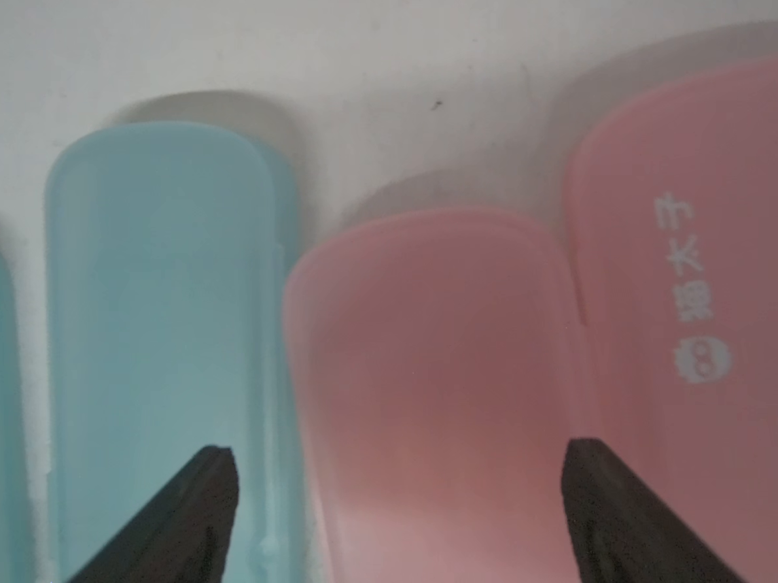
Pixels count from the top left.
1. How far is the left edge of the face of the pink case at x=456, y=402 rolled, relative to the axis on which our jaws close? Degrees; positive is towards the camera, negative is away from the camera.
-11
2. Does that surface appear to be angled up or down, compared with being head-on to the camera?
down
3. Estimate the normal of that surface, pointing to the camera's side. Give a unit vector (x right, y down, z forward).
(-0.12, 0.17, -0.98)
